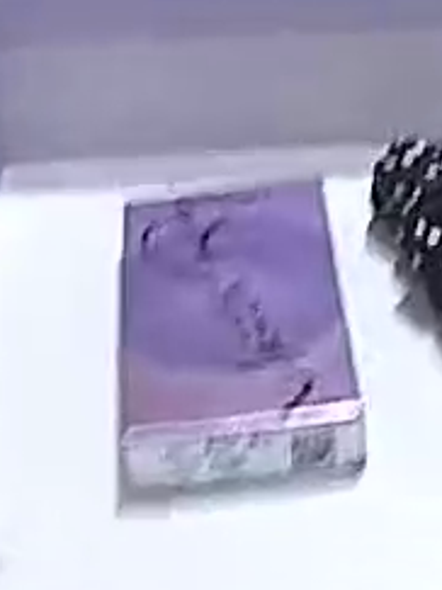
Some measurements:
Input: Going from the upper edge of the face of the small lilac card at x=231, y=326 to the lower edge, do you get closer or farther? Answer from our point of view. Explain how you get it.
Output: Normal (right, down, forward): [-0.10, -0.79, -0.61]
Result: Closer.
